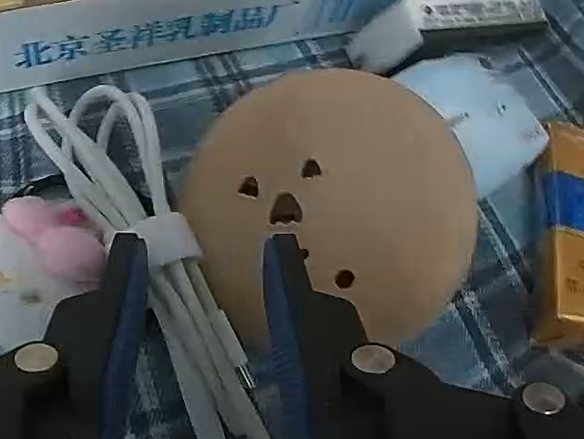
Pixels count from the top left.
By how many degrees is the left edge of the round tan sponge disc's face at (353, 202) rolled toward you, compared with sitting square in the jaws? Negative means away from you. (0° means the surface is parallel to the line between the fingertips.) -9
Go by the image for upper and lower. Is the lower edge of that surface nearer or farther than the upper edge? Nearer.
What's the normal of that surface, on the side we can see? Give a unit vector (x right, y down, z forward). (0.01, -0.13, -0.99)
